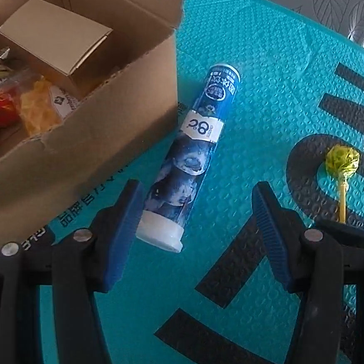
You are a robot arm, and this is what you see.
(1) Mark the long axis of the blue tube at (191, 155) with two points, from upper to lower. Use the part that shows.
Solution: (229, 65) and (151, 244)
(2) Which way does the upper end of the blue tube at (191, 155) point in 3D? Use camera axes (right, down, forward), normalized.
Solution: [0.37, -0.86, 0.36]
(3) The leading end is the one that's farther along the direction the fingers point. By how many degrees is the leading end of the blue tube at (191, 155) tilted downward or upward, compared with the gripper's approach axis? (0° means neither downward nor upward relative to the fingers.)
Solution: 37 degrees upward
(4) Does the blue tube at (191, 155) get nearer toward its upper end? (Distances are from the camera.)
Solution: no
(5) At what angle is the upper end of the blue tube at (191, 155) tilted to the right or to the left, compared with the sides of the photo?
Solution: 24 degrees to the right
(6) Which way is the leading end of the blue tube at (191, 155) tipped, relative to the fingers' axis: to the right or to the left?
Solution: to the right
